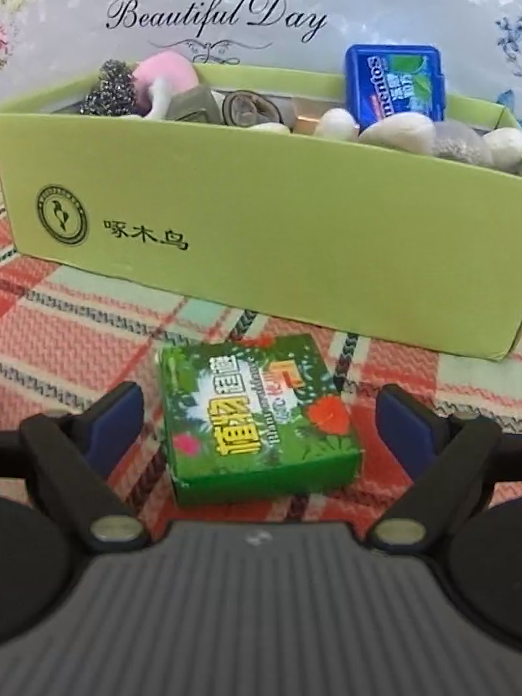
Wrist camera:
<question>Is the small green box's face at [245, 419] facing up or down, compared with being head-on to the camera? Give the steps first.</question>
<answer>Normal (right, down, forward): (0.06, -0.72, -0.70)
Result: up</answer>
